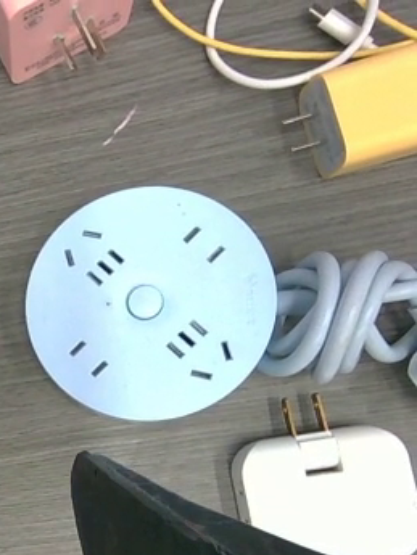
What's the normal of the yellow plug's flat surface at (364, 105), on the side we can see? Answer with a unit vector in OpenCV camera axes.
[0.22, -0.20, -0.96]
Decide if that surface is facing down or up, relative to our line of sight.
Up.
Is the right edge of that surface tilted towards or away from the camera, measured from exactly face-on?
Away from the camera.
